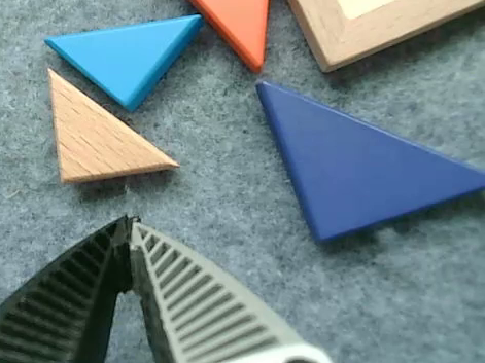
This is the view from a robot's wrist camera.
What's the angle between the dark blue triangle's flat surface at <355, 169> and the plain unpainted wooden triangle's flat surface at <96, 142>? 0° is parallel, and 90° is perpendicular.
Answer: 1 degree.
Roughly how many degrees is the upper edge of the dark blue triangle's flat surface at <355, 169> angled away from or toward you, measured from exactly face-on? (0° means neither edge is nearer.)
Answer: Away by 5 degrees.
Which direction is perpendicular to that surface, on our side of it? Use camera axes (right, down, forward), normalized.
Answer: [0.03, -0.05, -1.00]
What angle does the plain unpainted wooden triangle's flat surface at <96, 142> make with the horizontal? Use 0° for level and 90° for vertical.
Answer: 1 degree.
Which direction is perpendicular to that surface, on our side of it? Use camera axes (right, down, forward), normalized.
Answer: [0.04, -0.04, -1.00]
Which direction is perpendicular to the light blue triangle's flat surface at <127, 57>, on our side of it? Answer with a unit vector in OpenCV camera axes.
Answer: [0.01, -0.05, -1.00]
